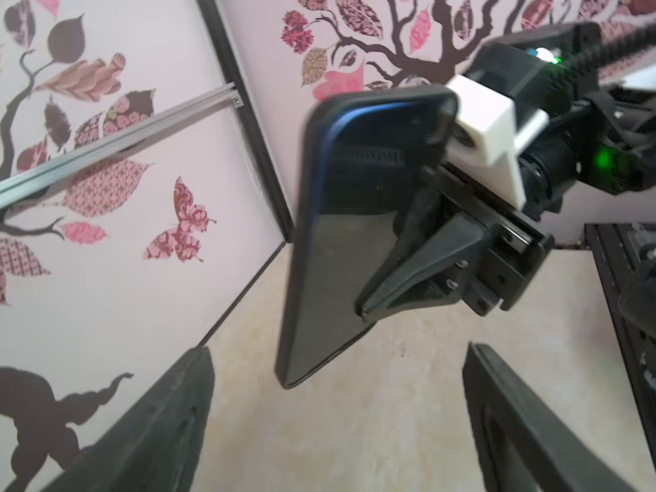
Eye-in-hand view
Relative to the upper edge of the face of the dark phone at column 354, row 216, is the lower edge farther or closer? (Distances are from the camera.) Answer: Farther
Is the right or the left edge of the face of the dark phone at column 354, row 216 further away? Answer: Right
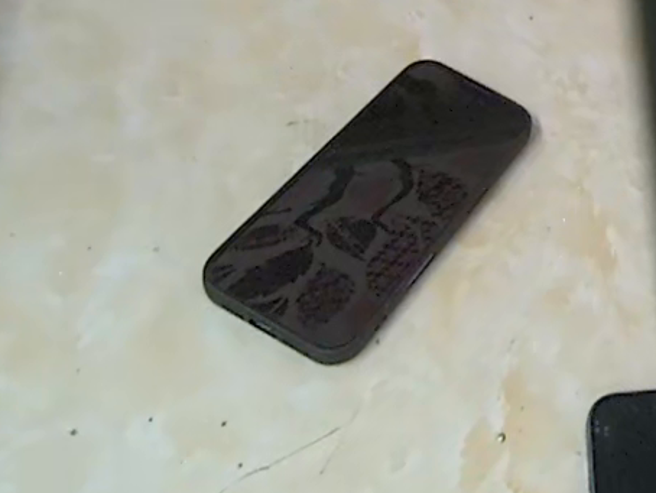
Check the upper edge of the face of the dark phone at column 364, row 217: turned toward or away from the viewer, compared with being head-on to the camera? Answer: Away
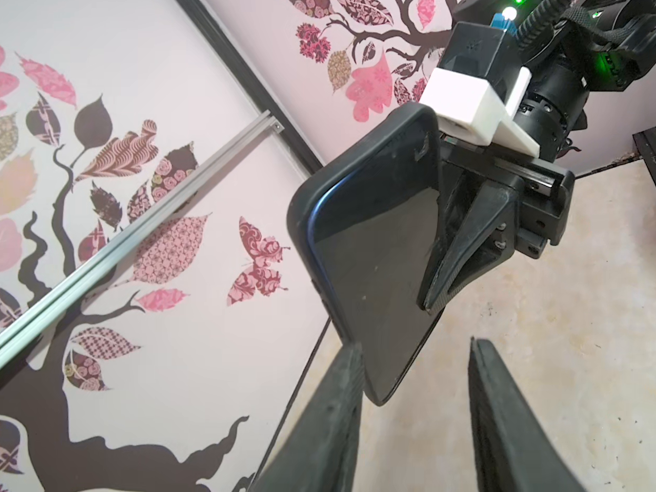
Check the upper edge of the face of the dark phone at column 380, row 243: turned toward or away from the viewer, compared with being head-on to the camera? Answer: Toward
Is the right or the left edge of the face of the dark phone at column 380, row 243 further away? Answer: Right
